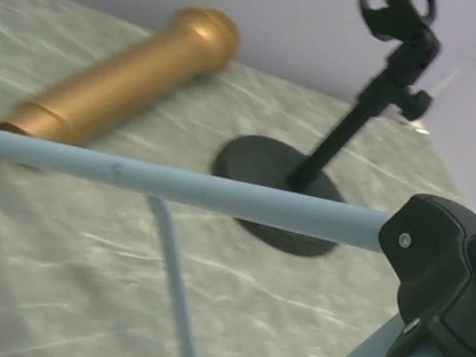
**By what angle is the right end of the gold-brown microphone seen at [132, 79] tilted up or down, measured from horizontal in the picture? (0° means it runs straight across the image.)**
29 deg up

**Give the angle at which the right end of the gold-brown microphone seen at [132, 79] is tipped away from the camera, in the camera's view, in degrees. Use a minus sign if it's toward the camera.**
50

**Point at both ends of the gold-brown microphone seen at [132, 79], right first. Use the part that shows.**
[233, 23] and [16, 142]

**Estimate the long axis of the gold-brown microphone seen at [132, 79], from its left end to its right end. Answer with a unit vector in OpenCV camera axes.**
[0.44, -0.49, 0.75]

